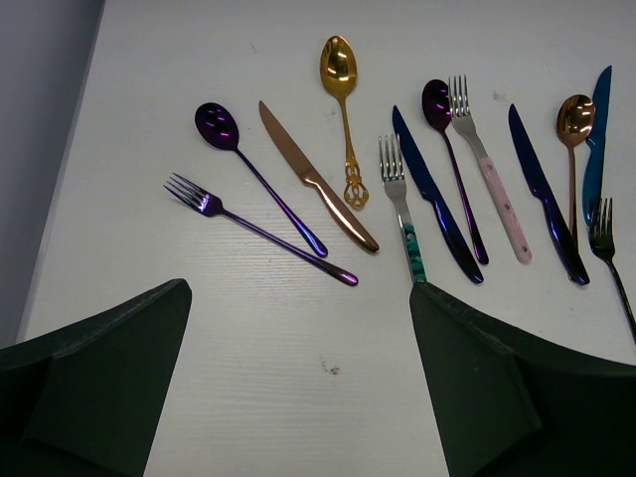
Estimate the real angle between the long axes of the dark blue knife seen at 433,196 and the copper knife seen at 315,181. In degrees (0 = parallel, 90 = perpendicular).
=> 17 degrees.
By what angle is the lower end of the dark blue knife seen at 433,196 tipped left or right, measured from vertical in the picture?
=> 26 degrees right.
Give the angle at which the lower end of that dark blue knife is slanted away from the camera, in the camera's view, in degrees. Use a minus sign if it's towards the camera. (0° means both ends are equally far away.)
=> -18
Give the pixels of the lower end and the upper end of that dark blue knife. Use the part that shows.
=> 476,284 and 390,109
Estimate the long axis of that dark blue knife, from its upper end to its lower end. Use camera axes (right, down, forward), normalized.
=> [0.33, 0.89, -0.31]
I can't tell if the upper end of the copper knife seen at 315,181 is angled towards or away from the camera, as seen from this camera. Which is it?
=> Away.
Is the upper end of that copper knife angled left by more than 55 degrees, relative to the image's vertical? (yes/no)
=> No.
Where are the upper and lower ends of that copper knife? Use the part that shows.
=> 254,106 and 374,253
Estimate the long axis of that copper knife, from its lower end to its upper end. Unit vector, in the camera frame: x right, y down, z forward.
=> [-0.59, -0.76, 0.27]
